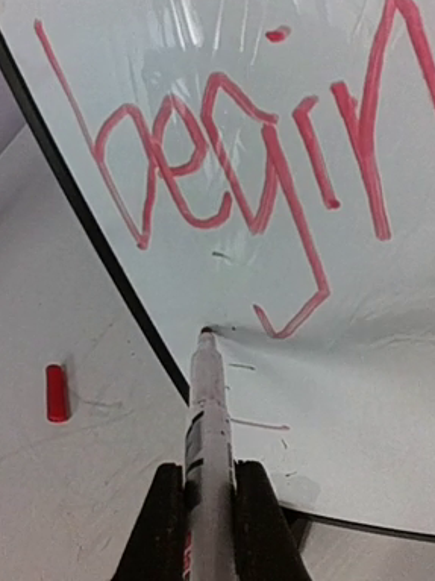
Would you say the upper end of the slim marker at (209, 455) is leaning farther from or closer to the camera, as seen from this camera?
farther
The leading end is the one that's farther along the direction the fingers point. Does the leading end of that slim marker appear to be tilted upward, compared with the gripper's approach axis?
no
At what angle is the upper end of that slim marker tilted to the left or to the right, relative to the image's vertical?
0 deg
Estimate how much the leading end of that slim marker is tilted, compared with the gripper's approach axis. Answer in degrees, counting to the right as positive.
-1
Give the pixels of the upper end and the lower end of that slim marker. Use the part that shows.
(208, 329) and (210, 580)
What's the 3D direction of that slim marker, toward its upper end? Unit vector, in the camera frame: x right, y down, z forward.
[-0.02, -0.40, 0.91]
